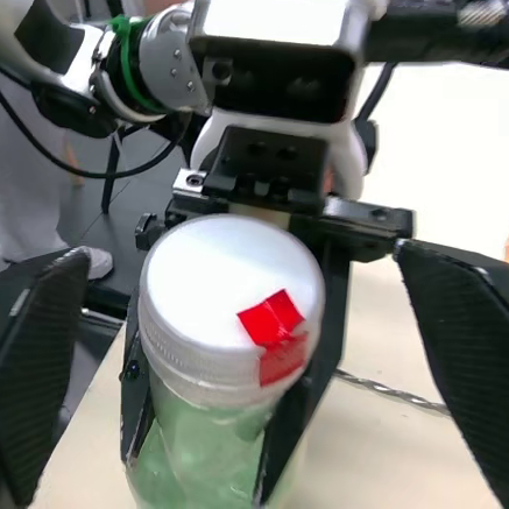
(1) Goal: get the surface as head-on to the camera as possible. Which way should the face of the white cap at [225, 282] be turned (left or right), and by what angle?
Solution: turn it 2 degrees left
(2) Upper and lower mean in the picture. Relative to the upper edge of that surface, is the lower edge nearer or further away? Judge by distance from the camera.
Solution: nearer
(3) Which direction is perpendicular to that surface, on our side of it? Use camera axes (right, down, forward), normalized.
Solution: (0.07, -0.65, -0.75)
